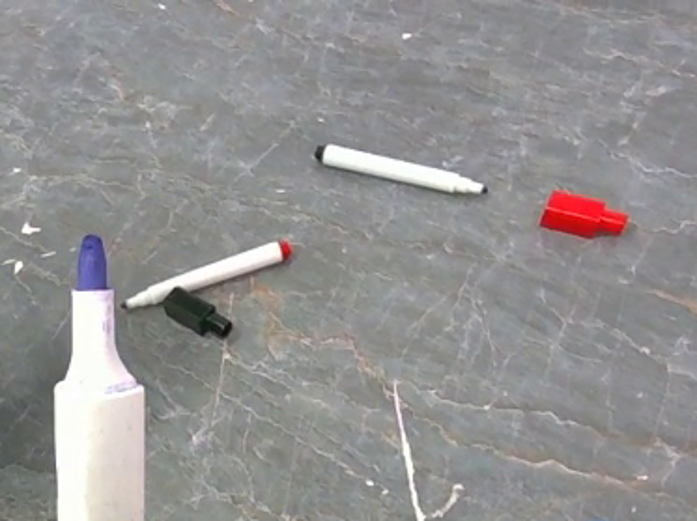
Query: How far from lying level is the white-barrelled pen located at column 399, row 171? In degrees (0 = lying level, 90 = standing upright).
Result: 1 degree.
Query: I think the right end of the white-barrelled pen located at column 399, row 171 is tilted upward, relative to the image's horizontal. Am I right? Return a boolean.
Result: False
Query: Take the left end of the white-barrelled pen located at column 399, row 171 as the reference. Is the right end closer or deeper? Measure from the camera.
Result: Closer.
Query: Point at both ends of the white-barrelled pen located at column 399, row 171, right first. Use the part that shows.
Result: column 486, row 191 and column 315, row 152
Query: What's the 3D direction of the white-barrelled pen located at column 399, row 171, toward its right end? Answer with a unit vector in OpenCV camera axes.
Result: x=0.94, y=0.28, z=-0.17
